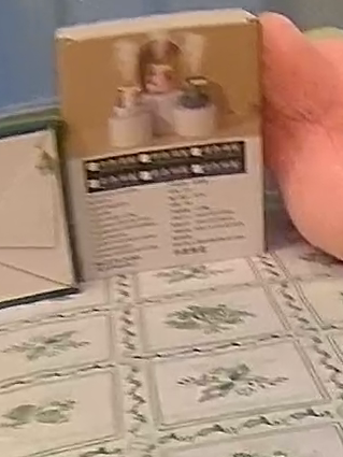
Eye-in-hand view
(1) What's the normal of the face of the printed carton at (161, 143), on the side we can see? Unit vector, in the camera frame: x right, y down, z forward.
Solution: (0.11, 0.25, -0.96)
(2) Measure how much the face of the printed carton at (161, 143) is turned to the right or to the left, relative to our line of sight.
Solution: 5° right
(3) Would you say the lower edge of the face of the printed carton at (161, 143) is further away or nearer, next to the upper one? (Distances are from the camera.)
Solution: Further away
